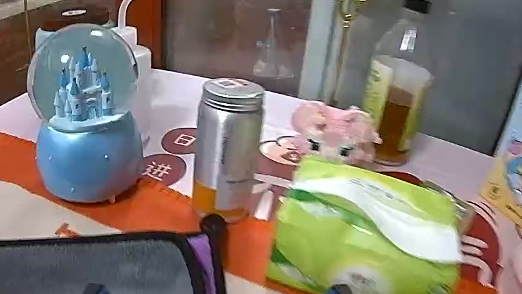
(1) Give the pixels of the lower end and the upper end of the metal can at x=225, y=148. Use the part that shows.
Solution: x=217, y=219 and x=234, y=78
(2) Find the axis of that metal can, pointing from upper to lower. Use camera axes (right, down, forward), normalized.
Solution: (-0.15, 0.92, 0.37)
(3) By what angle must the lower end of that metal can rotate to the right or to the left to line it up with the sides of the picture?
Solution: Turn it to the right by 7 degrees.
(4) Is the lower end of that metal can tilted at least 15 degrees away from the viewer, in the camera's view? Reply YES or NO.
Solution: YES
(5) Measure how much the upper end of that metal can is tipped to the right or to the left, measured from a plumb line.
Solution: To the right by 2 degrees.
